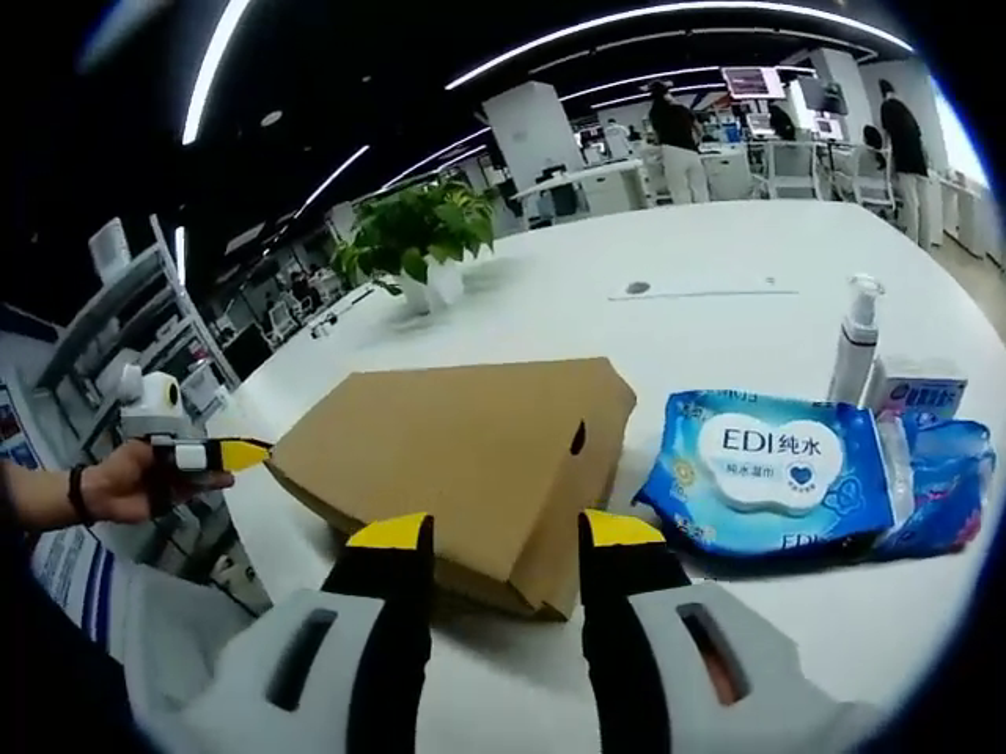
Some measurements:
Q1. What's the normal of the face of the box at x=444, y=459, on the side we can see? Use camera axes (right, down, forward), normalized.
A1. [-0.37, -0.79, -0.49]

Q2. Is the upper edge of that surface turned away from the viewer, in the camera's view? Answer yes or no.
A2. yes

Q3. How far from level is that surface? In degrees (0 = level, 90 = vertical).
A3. 2°

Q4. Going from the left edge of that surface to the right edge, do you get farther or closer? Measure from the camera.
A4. closer

